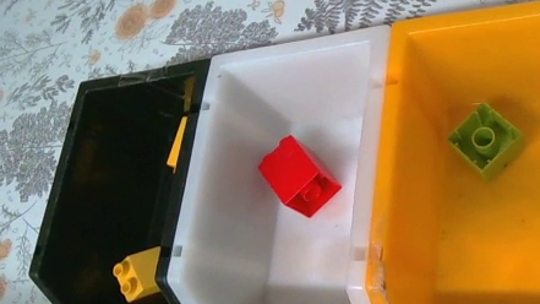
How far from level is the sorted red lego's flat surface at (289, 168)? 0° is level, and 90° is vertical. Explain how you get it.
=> Normal (right, down, forward): x=-0.58, y=-0.38, z=-0.72
Up: x=-0.57, y=-0.37, z=-0.73
Result: 1 degree.
